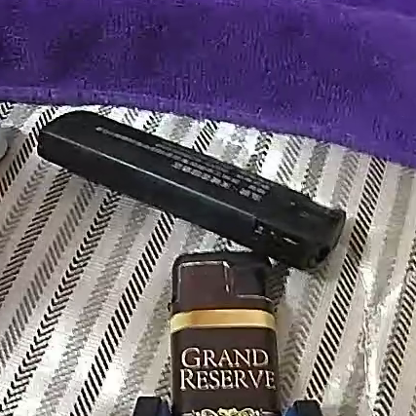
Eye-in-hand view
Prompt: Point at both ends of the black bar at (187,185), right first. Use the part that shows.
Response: (334,249) and (39,125)

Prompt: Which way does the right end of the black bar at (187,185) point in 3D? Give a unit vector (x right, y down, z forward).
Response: x=0.88, y=0.38, z=-0.28

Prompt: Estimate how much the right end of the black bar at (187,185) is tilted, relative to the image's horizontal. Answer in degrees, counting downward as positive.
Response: 23

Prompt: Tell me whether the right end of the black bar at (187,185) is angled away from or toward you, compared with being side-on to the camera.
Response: Toward.

